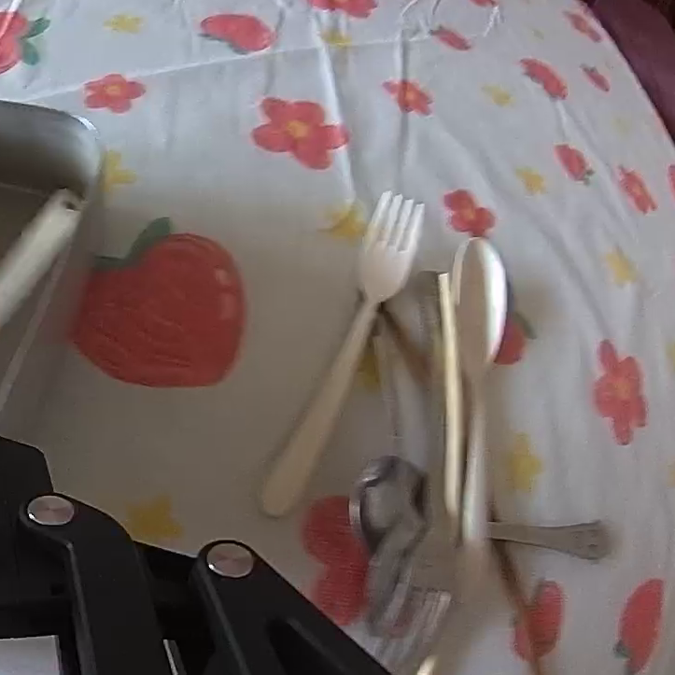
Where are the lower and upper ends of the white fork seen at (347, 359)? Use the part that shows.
(266, 512) and (405, 197)
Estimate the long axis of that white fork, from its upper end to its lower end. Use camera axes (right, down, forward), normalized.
[-0.36, 0.74, -0.56]
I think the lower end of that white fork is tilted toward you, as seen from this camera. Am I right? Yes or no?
Yes
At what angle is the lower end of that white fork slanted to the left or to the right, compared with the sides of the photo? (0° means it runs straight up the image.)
To the left by 24 deg
